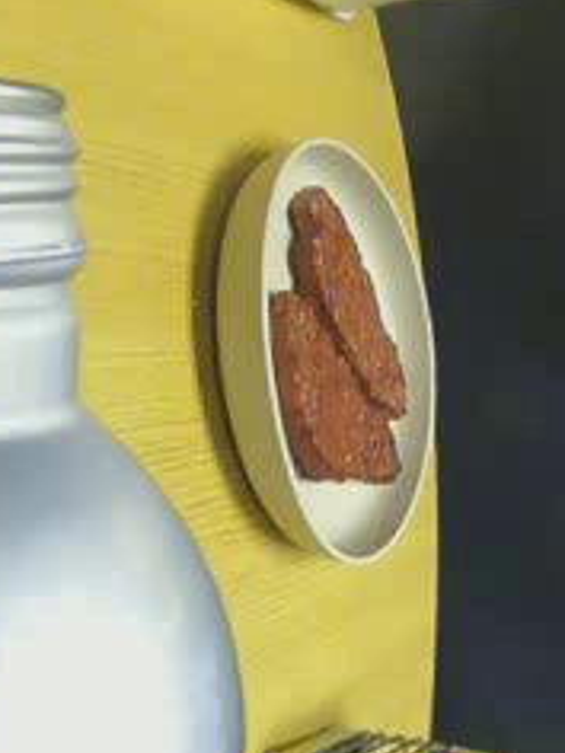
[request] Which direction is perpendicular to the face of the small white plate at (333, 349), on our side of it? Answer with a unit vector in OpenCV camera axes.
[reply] [0.88, -0.16, -0.46]
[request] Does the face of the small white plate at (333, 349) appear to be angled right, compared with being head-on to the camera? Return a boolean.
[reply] True
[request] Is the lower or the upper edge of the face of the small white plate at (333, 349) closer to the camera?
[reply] The lower edge
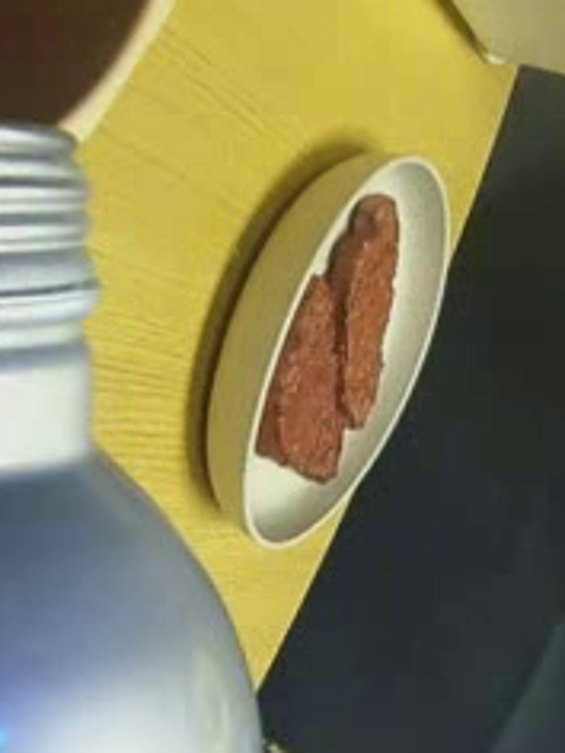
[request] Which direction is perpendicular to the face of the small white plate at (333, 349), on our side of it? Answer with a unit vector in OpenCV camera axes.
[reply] [0.85, 0.32, -0.42]
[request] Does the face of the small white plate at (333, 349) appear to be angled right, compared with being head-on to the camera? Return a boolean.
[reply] True
